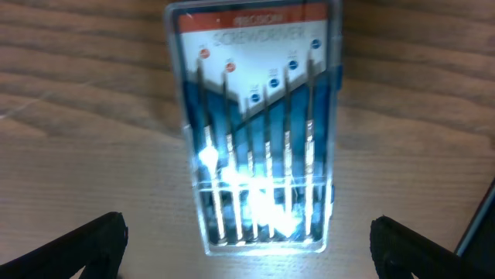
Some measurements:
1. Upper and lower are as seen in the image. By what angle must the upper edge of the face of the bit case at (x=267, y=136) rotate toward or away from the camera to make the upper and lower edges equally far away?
Turn it away from the camera by 17 degrees
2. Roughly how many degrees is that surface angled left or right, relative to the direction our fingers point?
Left by 1 degree
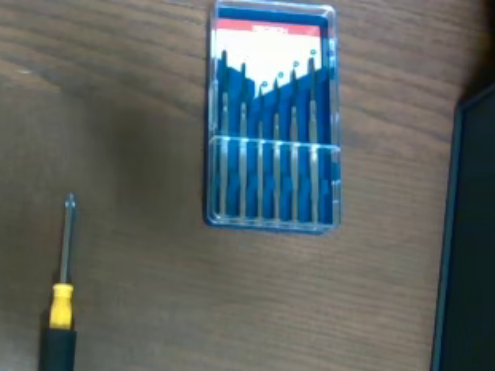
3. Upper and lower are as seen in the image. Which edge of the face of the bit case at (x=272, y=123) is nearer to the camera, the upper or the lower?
Lower
